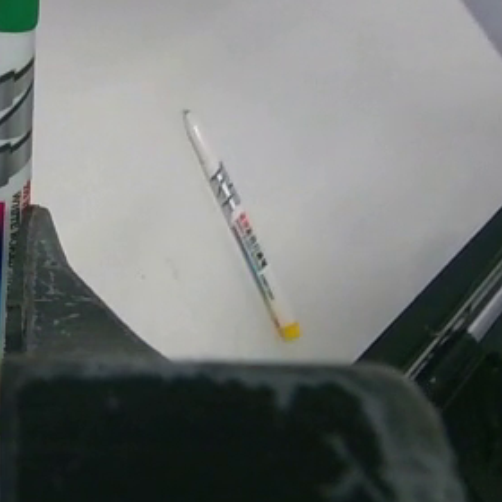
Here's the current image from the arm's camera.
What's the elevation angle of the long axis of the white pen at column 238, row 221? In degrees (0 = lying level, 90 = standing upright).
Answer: 2°.
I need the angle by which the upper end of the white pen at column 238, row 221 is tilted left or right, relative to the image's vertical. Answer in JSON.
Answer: {"direction": "left", "degrees": 25}
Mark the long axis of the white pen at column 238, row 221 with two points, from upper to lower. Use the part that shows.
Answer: column 185, row 110 and column 293, row 339
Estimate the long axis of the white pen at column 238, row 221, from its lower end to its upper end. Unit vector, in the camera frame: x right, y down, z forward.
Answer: (-0.40, -0.91, -0.01)
